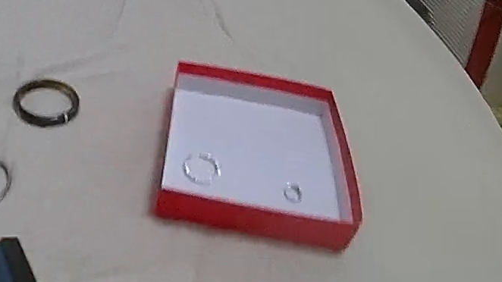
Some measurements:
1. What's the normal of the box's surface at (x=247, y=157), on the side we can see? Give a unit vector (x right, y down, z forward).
[0.26, -0.73, -0.63]
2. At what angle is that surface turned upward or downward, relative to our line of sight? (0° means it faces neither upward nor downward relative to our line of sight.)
upward by 47 deg
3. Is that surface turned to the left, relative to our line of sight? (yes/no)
no
